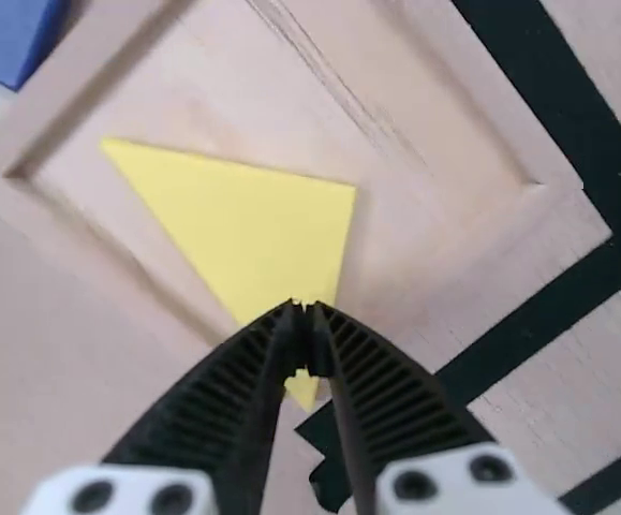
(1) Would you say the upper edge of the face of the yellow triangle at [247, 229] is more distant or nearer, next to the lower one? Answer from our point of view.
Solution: Nearer.
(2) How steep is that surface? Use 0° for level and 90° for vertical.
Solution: 1 degree.
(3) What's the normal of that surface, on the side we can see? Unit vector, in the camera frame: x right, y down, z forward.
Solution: (0.02, 0.36, -0.93)
